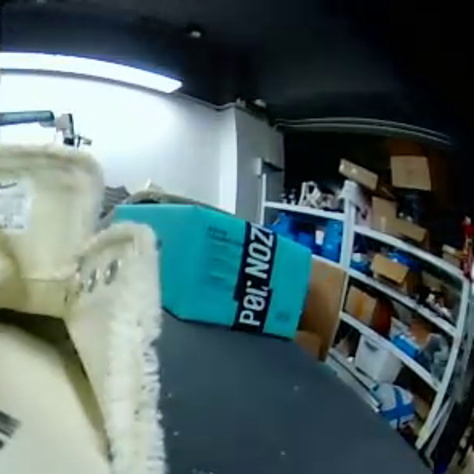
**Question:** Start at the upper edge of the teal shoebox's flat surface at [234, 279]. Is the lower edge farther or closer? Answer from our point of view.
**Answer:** farther

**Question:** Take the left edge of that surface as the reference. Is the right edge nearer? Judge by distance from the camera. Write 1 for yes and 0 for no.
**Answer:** 0

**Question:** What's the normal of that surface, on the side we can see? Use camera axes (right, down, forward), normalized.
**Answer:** x=0.57, y=0.11, z=-0.81

